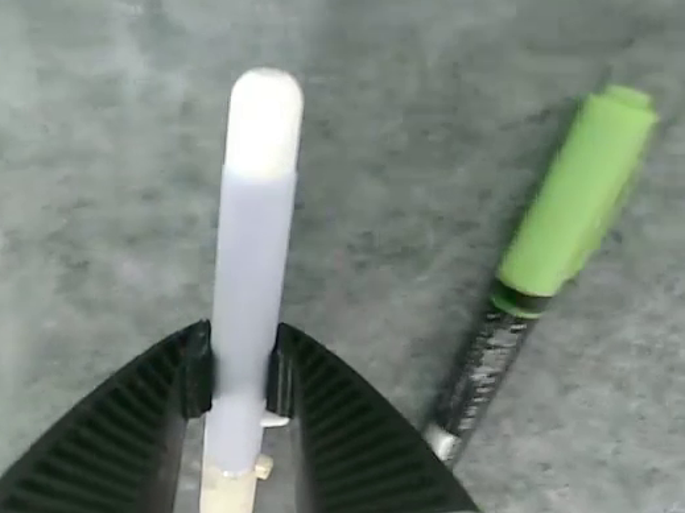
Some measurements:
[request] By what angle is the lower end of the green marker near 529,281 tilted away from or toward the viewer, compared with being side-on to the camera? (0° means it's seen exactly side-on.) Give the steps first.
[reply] Ends: lower 435,455; upper 633,89
Axis, upper to lower (right, down, forward): (-0.30, 0.85, 0.44)
Result: Away from the viewer by 24°.
